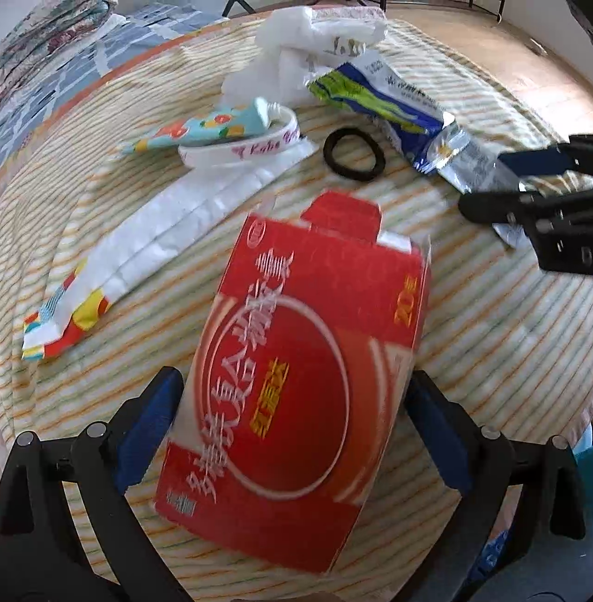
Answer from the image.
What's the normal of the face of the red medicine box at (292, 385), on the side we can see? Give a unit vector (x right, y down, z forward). x=-0.06, y=-0.24, z=-0.97
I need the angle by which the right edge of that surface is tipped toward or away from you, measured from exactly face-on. 4° toward.
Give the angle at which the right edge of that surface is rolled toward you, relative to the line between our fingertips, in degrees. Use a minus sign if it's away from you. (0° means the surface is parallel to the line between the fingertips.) 5
